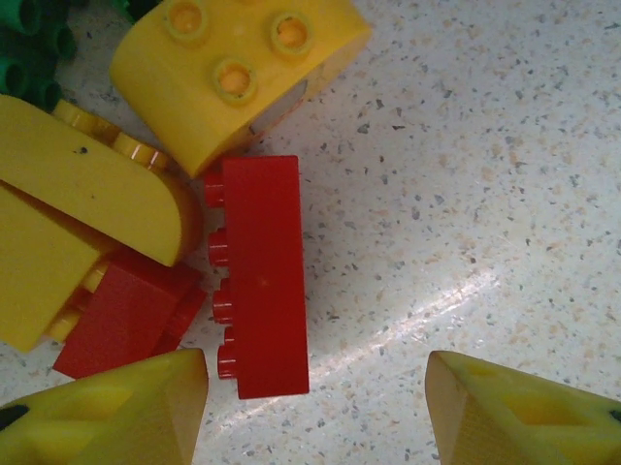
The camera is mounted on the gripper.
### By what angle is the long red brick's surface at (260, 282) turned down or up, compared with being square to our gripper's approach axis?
Up by 22 degrees.

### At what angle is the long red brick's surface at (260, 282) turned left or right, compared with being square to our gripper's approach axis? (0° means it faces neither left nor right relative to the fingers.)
Right by 6 degrees.

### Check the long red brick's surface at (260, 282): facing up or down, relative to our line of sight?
Down.

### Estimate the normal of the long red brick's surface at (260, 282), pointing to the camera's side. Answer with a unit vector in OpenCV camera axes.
(0.07, 0.09, -0.99)

